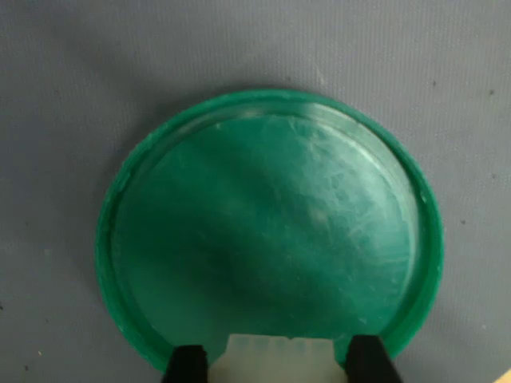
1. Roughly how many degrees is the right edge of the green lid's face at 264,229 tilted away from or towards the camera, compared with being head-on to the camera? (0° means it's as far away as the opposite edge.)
1 degree away from the camera
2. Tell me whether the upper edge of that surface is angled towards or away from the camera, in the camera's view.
towards the camera
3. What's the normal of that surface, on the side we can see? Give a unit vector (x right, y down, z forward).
x=0.00, y=0.30, z=-0.96
